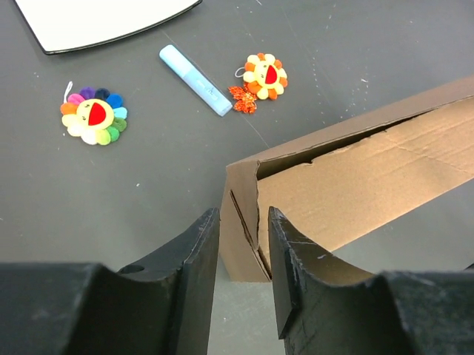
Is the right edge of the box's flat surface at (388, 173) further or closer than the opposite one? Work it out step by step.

Normal (right, down, forward): x=0.13, y=-0.33, z=-0.94
Result: further

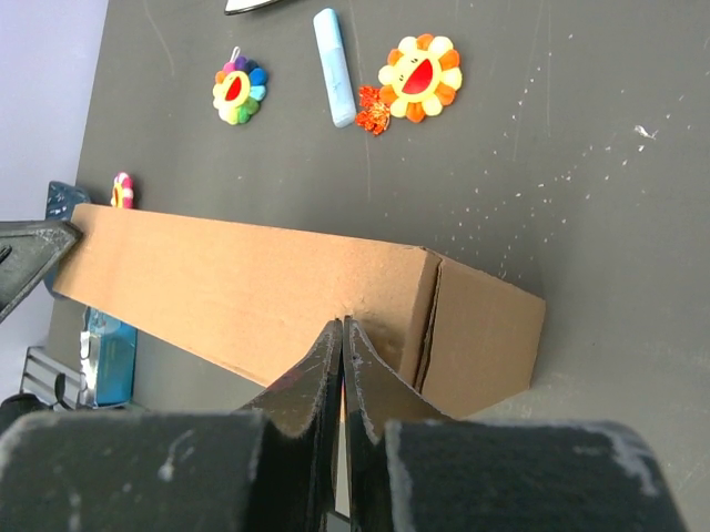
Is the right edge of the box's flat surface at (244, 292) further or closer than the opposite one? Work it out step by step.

Normal (right, down, forward): x=-0.54, y=-0.22, z=-0.81
Result: closer

